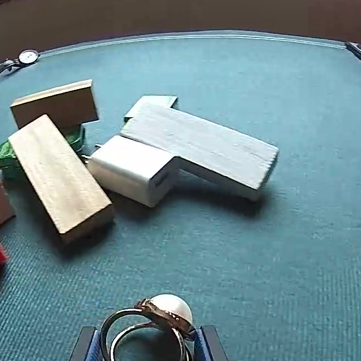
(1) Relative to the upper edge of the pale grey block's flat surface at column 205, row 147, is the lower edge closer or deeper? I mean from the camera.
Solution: closer
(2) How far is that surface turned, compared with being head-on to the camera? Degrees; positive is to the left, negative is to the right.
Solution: 6
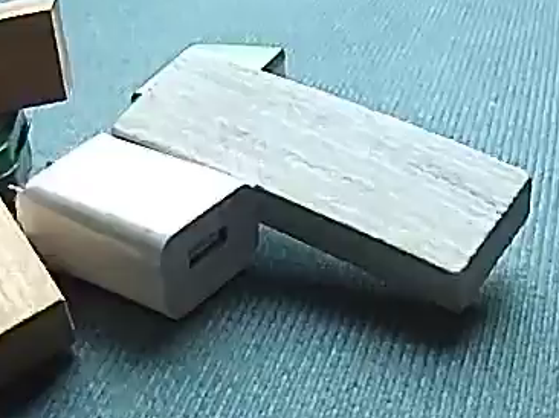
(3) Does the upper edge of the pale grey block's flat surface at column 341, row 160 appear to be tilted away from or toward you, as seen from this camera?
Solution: away from me
